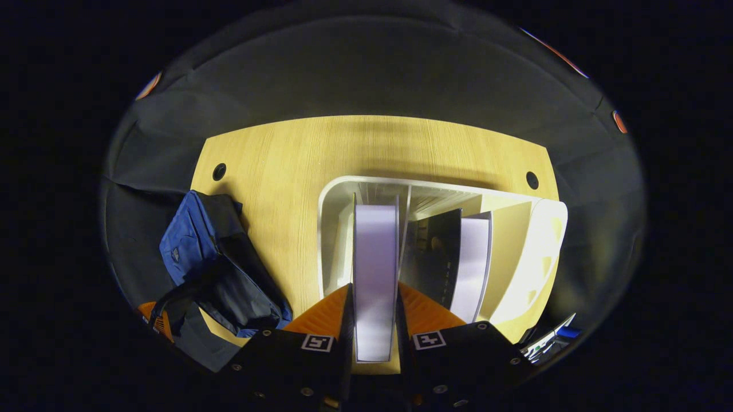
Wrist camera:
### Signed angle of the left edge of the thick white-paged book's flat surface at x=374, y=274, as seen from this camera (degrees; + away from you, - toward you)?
-4

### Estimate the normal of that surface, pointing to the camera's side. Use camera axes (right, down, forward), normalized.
[0.02, -0.18, -0.98]

